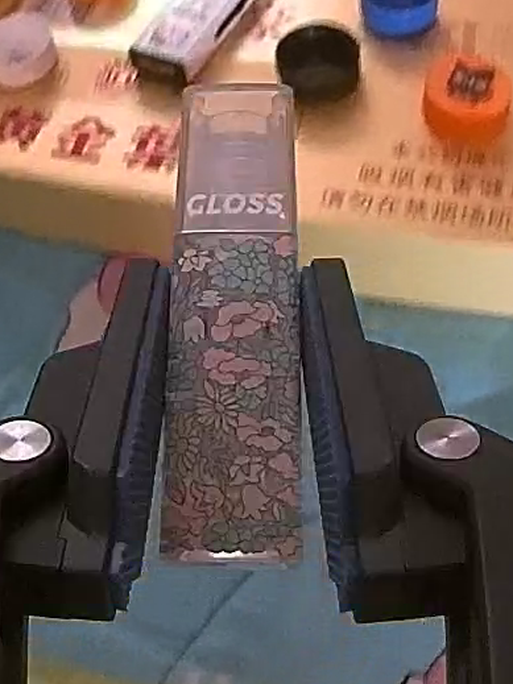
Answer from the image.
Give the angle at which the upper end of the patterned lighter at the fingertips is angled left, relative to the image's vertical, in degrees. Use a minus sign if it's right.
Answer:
-2
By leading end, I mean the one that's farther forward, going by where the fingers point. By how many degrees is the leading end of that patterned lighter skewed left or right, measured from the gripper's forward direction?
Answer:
2 degrees right.
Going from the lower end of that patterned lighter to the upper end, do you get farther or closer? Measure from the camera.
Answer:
Farther.
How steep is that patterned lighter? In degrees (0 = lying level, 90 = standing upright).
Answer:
7 degrees.
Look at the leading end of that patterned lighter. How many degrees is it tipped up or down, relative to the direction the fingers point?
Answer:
34 degrees up.
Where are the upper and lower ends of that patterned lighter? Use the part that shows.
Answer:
(240, 85) and (222, 562)
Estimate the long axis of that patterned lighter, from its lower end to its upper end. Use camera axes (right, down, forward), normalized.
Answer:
(0.02, -0.92, 0.38)
